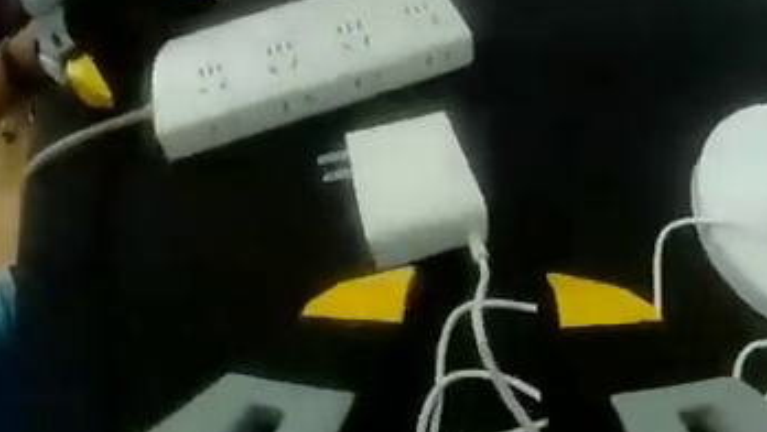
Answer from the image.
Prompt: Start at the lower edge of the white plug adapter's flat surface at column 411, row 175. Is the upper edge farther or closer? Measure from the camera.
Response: Farther.

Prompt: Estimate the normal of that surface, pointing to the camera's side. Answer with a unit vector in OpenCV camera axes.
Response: [-0.17, -0.54, -0.82]

